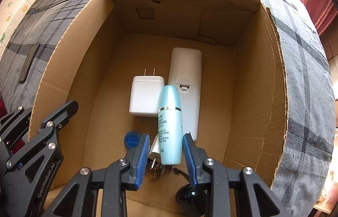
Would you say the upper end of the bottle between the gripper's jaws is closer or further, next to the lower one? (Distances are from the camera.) further
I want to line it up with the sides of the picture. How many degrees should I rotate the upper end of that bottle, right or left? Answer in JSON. {"turn": "none", "degrees": 0}
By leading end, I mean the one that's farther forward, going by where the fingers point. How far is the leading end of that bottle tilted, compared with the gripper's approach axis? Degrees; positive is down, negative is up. -51
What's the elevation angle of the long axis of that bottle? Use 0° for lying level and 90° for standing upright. 13 degrees
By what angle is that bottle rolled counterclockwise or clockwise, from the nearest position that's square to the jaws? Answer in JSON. {"direction": "none", "degrees": 0}
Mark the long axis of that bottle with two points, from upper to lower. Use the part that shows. (x=169, y=84) and (x=169, y=165)
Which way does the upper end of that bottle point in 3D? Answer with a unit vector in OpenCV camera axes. x=-0.01, y=-0.93, z=0.38
